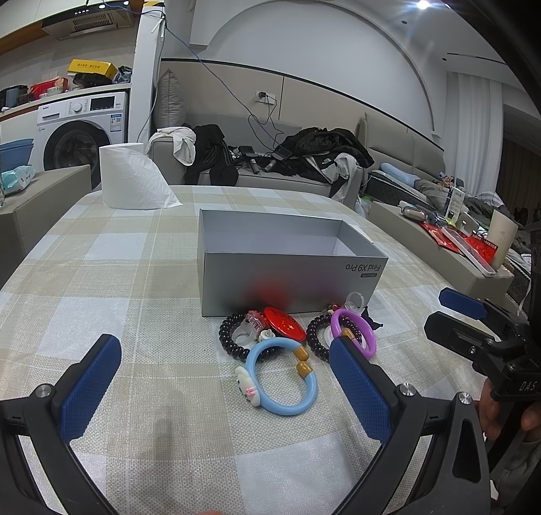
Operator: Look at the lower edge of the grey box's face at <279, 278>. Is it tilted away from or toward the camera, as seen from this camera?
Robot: away
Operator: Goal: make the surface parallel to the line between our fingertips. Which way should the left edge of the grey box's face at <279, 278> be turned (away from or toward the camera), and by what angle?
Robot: turn it away from the camera by 7°
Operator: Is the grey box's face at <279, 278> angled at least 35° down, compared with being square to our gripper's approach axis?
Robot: no
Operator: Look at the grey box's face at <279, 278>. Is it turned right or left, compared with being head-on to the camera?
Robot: right
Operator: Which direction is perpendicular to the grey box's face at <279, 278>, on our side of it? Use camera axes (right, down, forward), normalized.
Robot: x=0.29, y=0.47, z=-0.84
